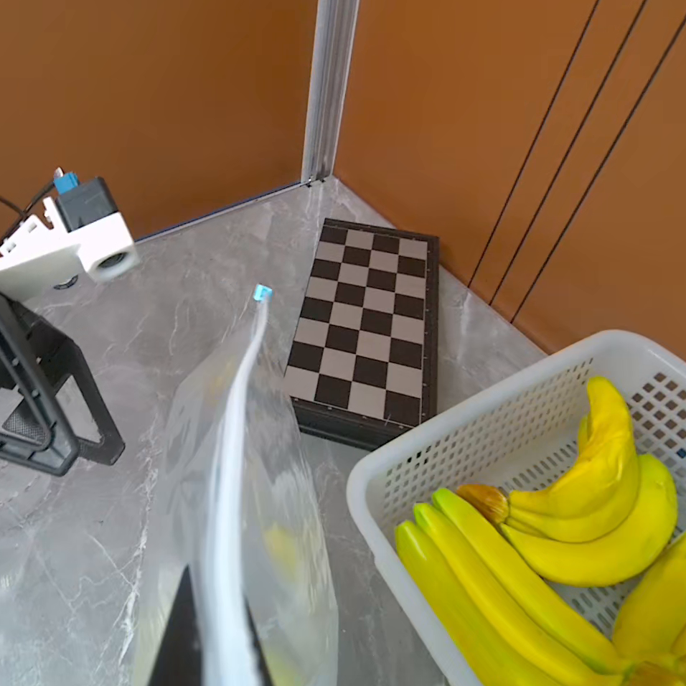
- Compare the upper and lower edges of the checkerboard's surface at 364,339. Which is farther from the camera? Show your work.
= Normal (right, down, forward): x=0.16, y=-0.65, z=-0.75
Result: the upper edge
